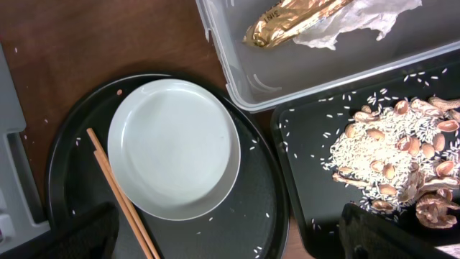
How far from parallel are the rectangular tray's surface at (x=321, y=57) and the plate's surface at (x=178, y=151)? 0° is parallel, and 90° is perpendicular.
0°

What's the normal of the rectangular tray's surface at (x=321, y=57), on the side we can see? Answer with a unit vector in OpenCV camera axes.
x=-0.18, y=0.08, z=-0.98

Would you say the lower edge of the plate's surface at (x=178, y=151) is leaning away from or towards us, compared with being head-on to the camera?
away from us

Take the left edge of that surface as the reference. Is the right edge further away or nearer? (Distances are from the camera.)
nearer

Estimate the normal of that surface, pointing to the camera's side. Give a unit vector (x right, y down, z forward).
x=-0.19, y=0.09, z=-0.98

